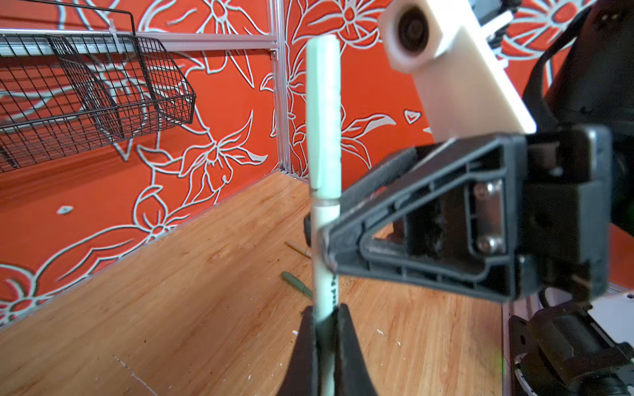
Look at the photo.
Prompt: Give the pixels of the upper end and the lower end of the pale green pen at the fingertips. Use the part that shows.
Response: (323, 35) and (324, 395)

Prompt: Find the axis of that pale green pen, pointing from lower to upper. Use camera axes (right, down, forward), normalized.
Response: [-0.01, -0.98, -0.18]

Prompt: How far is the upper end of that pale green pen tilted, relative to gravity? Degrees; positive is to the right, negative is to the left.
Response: -3

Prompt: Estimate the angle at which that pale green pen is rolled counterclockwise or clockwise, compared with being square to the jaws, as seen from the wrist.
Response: 0°

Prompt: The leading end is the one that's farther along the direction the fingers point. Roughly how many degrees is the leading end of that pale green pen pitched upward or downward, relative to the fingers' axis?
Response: 72° upward

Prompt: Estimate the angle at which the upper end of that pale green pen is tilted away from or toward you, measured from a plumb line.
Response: 24° away from me

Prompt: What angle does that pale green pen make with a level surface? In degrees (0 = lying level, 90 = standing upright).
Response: 65°

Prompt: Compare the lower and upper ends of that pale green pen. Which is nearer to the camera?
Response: the upper end

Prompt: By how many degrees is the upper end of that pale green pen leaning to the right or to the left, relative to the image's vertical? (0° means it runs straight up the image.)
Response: 0°

